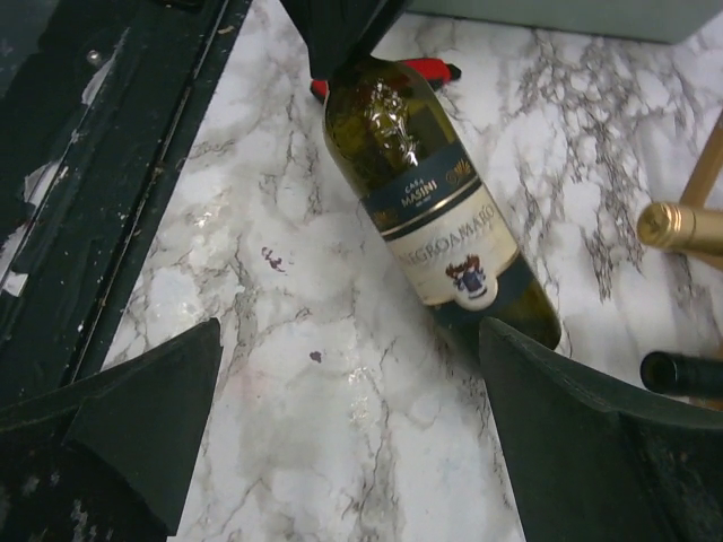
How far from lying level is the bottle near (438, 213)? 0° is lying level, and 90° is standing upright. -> 19 degrees
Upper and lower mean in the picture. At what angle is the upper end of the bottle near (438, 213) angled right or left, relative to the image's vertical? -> 32 degrees left
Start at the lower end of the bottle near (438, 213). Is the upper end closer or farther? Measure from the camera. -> closer
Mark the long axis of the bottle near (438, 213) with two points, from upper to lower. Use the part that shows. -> (345, 64) and (529, 361)
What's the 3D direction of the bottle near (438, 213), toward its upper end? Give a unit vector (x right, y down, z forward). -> (-0.55, -0.82, -0.15)
